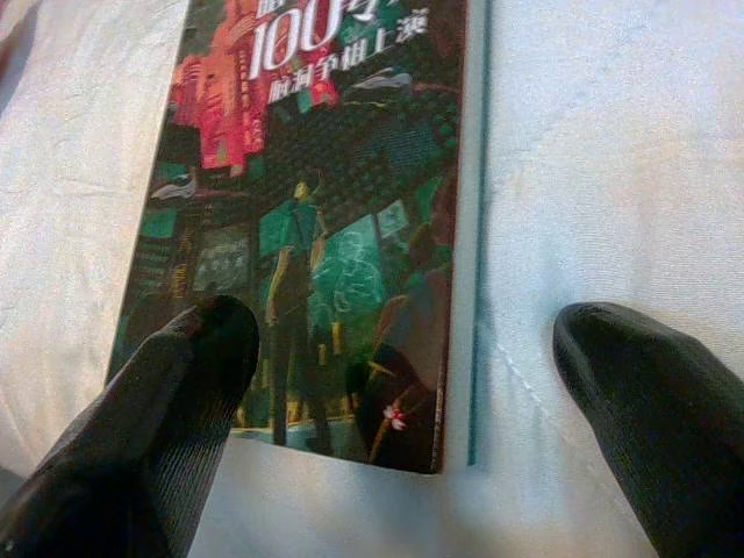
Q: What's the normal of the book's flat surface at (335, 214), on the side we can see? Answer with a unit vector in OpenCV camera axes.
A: [-0.56, -0.22, -0.80]
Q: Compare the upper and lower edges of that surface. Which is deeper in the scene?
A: Upper.
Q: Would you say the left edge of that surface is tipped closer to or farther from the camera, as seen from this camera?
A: Farther.
